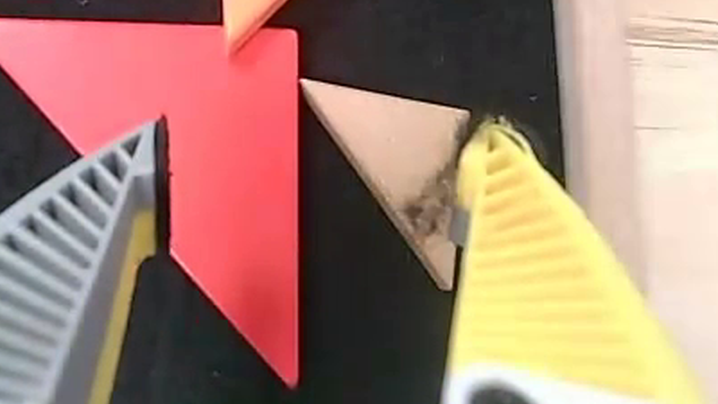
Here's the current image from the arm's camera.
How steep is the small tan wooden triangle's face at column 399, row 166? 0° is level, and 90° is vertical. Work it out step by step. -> Normal (right, down, forward): (0.14, -0.06, -0.99)
Up: (0.17, -0.09, -0.98)
Result: 2 degrees.
